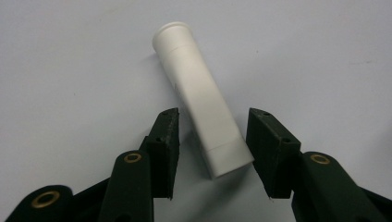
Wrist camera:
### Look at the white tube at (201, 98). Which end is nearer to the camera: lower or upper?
The lower end.

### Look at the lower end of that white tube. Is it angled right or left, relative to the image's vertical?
Right.

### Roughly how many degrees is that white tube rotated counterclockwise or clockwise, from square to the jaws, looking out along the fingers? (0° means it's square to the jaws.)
Counterclockwise by 29 degrees.

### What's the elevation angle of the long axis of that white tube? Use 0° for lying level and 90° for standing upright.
3 degrees.

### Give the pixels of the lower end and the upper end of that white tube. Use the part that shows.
(235, 169) and (165, 25)

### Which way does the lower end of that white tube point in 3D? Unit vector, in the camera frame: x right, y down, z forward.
[0.39, 0.85, -0.37]

